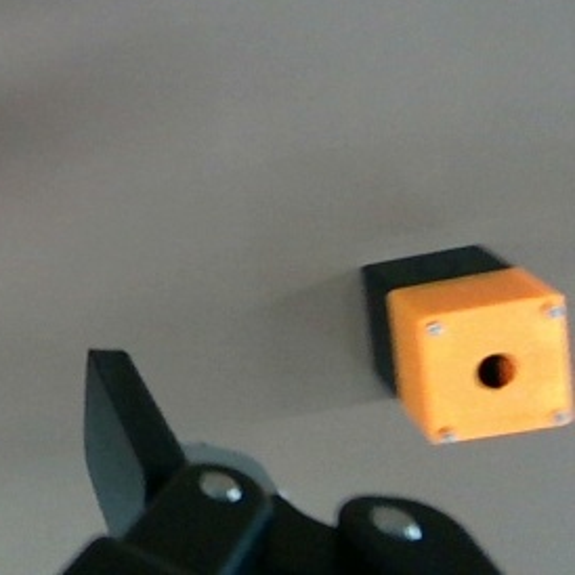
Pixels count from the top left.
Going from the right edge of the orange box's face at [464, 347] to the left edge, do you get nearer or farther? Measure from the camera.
nearer
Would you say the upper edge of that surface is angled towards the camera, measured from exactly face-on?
yes
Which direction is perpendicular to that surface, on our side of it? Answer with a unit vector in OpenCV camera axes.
[0.35, 0.42, -0.84]
